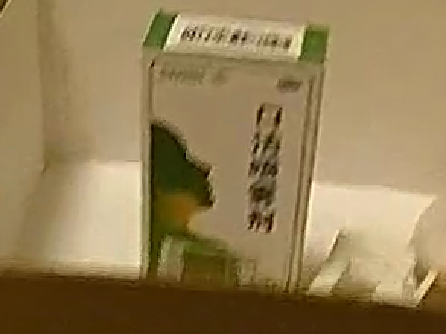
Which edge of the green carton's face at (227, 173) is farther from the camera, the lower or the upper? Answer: The lower edge.
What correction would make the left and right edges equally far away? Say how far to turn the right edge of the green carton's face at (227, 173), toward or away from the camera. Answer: Turn it 8° away from the camera.
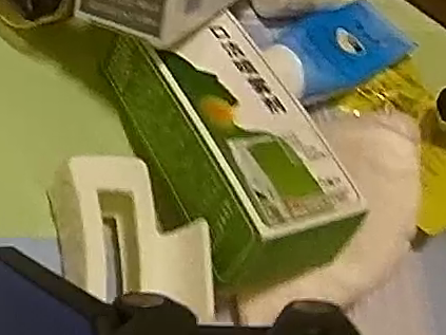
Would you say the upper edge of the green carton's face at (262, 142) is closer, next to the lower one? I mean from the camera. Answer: No.
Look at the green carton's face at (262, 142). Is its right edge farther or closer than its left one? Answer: Farther.
